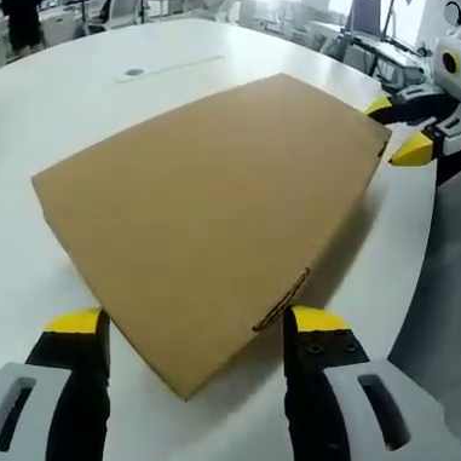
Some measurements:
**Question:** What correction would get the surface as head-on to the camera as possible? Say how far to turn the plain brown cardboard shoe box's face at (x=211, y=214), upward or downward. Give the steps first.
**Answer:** Normal (right, down, forward): (0.15, -0.56, -0.82)
Result: Turn it 38° downward.

